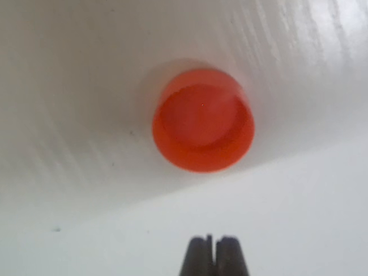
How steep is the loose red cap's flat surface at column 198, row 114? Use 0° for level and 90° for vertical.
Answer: 1 deg
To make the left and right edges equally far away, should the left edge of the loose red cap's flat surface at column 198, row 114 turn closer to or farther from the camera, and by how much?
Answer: turn it closer to the camera by 1 deg
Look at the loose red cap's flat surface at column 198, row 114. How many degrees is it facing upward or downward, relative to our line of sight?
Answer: down by 35 deg
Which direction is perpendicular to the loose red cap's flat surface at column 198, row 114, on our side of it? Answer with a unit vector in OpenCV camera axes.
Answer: [-0.04, 0.62, -0.78]
